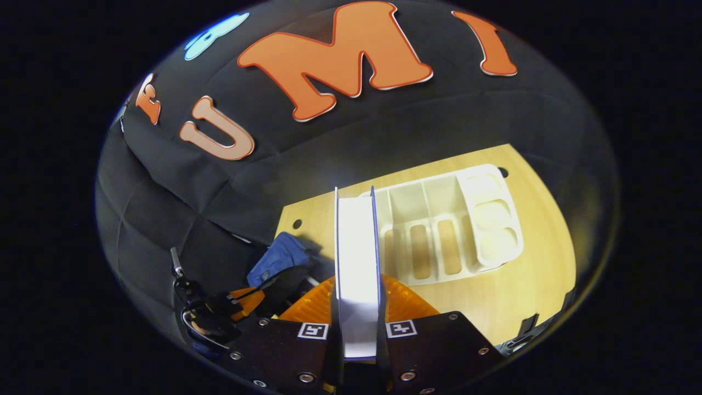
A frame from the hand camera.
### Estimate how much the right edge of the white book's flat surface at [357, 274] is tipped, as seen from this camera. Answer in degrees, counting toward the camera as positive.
1

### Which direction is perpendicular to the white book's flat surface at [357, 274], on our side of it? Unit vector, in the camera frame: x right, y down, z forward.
[-0.05, -0.48, -0.88]

